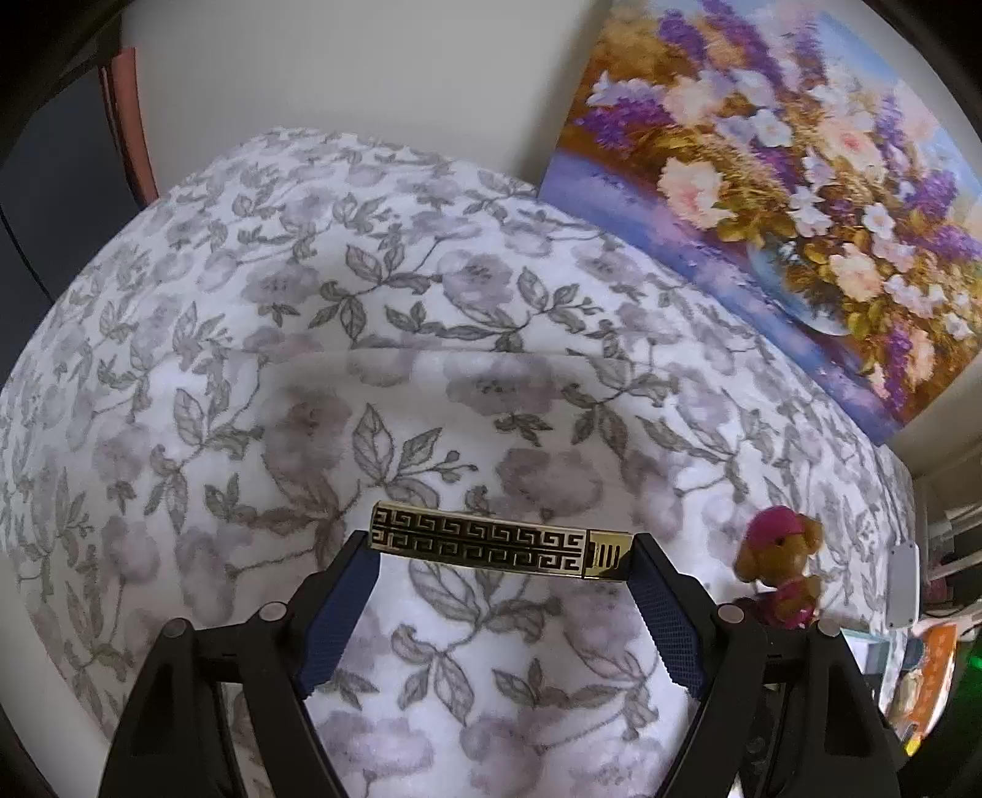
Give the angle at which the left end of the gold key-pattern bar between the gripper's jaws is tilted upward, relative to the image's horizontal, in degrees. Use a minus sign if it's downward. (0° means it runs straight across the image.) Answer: 7
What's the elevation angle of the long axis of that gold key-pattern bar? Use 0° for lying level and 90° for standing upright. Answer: 5 degrees
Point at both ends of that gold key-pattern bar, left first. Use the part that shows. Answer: (370, 525) and (629, 558)
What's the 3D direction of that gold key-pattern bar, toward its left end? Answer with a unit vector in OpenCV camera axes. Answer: [-0.99, -0.15, 0.00]
